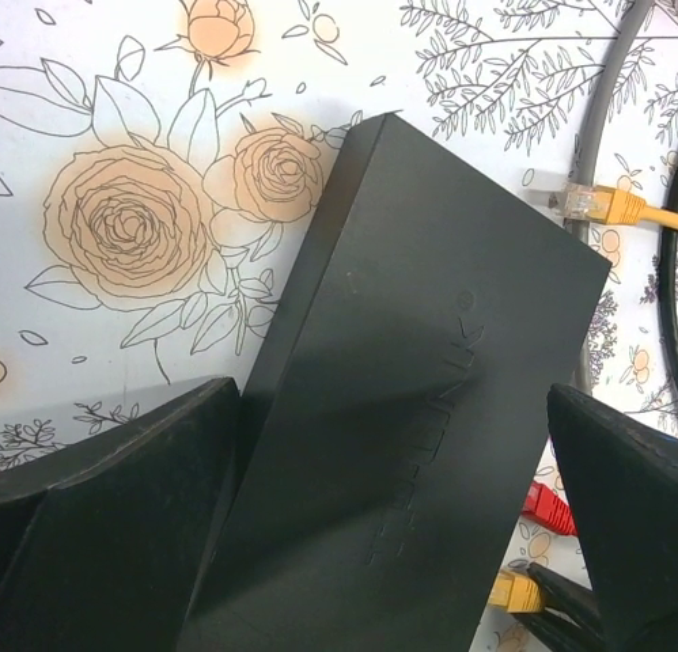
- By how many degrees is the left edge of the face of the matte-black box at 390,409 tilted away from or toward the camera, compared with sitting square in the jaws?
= Toward by 27°
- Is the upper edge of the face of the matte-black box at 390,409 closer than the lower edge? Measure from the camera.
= Yes
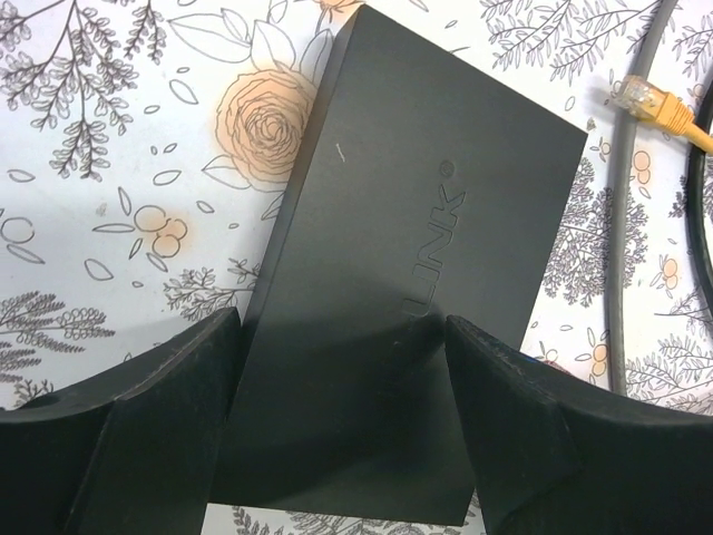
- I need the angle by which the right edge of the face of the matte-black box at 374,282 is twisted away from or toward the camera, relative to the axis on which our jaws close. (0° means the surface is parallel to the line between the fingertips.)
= Away by 20°
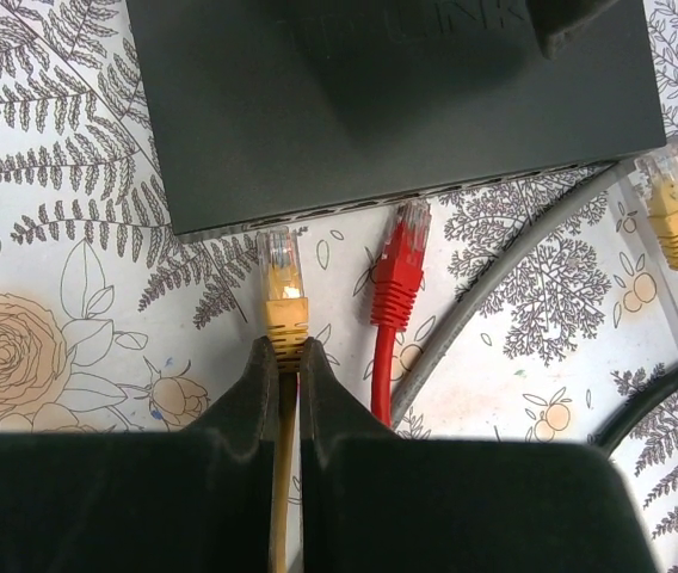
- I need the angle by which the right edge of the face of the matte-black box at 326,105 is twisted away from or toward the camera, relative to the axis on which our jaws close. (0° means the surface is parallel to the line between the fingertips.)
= Away by 6°
